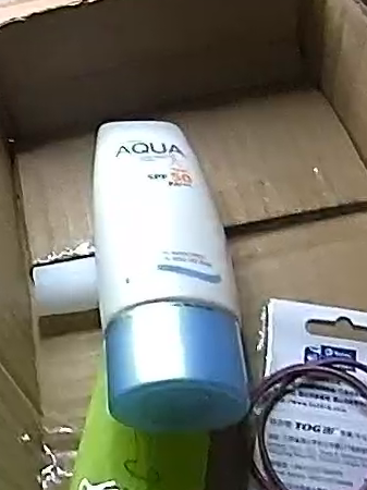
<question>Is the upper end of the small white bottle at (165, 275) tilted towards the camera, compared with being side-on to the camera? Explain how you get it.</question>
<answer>Ends: upper (135, 118); lower (182, 433)
Axis, lower to upper (right, down, forward): x=-0.13, y=-0.69, z=0.71
Result: no</answer>
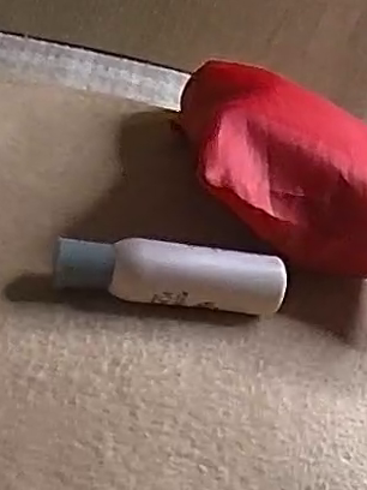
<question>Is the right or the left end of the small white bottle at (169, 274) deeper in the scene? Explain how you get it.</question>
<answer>Ends: left (54, 260); right (285, 293)
Axis, right to left (right, down, forward): x=-0.96, y=-0.17, z=-0.24
Result: right</answer>
